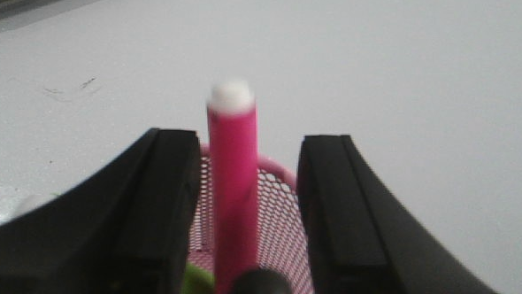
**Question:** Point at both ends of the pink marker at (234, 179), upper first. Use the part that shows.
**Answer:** (232, 81) and (236, 293)

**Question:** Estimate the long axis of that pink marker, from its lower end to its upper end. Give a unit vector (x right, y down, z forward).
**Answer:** (0.00, -0.87, -0.50)

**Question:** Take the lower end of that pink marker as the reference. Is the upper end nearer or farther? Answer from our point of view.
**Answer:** Nearer.

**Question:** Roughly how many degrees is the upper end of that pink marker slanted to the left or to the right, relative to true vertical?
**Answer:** 6° left.

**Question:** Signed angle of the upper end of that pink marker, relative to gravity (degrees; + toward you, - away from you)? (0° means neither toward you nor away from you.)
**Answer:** -30

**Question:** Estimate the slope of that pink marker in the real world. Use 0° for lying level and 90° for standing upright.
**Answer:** 60°.

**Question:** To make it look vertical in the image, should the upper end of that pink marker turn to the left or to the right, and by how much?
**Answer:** Turn it 1° right.

